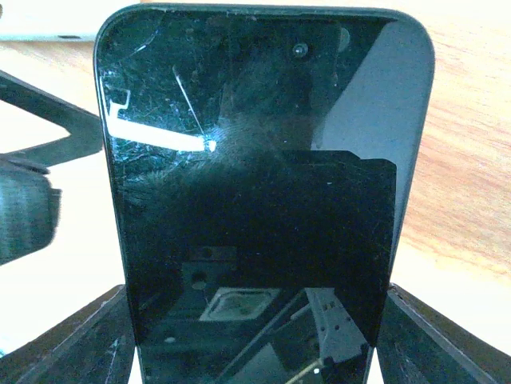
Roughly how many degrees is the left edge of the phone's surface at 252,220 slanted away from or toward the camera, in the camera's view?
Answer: 1° toward the camera
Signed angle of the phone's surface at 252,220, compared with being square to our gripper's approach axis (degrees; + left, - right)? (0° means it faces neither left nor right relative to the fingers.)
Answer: -2
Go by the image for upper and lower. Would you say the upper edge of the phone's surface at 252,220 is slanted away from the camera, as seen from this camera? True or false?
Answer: false
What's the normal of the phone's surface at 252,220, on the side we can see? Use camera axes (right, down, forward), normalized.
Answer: (0.02, 0.34, -0.94)
